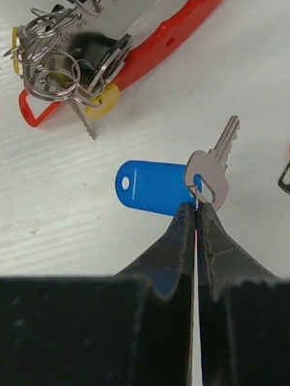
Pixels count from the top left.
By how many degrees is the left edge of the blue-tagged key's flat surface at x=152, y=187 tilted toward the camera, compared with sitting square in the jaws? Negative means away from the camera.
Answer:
-32
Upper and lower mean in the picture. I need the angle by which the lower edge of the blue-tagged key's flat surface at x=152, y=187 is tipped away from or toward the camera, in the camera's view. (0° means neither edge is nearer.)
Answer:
6° toward the camera
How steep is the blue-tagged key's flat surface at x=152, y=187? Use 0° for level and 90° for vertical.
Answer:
42°
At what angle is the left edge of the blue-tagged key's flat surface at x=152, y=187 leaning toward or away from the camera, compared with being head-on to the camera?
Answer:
39° away from the camera
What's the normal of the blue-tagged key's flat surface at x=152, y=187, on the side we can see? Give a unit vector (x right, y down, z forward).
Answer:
[-0.65, -0.07, -0.76]
